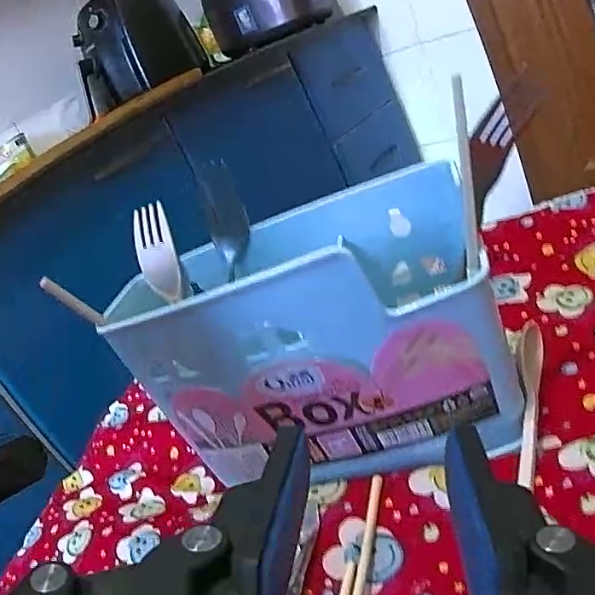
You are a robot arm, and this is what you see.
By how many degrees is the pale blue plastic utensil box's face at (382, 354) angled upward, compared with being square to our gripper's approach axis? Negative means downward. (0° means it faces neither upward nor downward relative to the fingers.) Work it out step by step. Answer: Normal (right, down, forward): x=-0.09, y=0.51, z=-0.85
Fingers: x=0.14, y=-0.24, z=0.96
Result: -17
